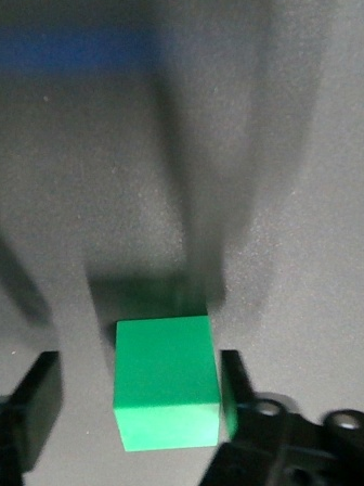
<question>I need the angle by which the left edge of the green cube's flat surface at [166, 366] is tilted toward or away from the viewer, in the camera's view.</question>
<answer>2° away from the viewer</answer>
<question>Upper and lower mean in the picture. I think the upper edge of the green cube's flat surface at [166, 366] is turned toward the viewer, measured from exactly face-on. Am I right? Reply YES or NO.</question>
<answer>NO</answer>
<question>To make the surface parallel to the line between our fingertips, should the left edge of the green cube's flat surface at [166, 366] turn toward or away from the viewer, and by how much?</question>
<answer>Turn it 1° toward the viewer</answer>
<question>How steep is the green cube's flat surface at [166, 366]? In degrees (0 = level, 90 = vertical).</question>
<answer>89°</answer>
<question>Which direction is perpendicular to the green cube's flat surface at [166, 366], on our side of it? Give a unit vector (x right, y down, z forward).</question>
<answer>(-0.01, -0.71, -0.70)</answer>
